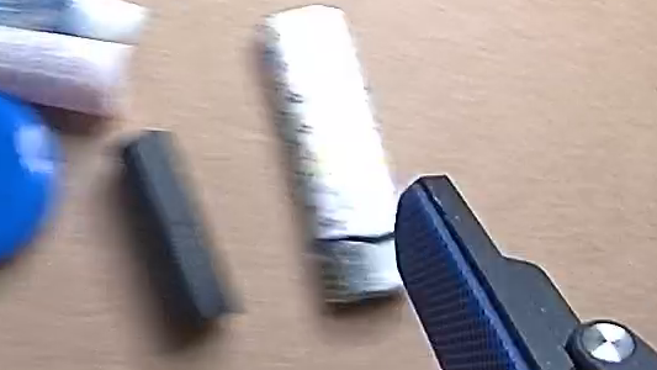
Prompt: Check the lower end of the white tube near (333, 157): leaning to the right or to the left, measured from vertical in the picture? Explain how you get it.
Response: Ends: lower (367, 306); upper (295, 7)
Result: to the right

